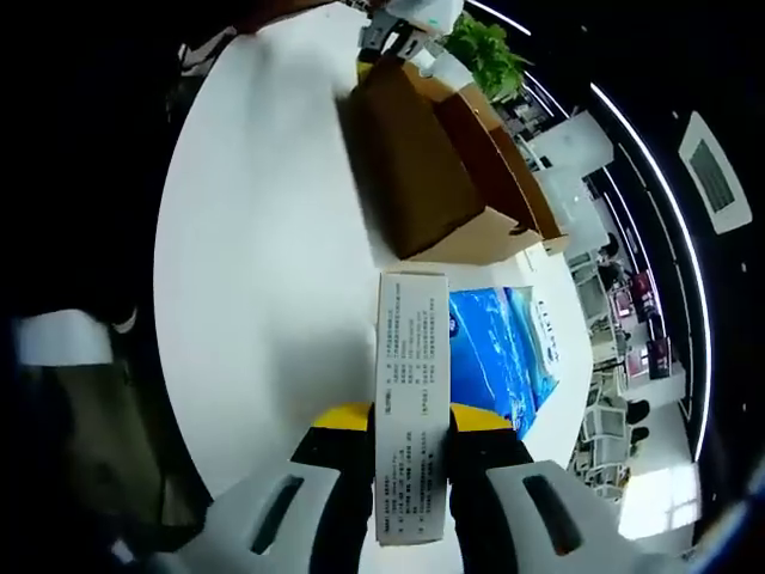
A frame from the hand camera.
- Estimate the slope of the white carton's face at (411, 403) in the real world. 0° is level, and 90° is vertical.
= 37°
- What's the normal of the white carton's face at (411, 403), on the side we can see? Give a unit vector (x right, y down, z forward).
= [-0.03, -0.36, -0.93]
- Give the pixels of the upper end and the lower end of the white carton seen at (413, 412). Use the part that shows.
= (410, 274) and (413, 546)
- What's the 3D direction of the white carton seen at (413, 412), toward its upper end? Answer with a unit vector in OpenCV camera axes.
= [0.01, -0.93, 0.36]
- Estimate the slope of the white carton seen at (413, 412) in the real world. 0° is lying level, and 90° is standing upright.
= 4°
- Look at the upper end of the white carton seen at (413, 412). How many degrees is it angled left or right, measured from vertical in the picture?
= left by 1°
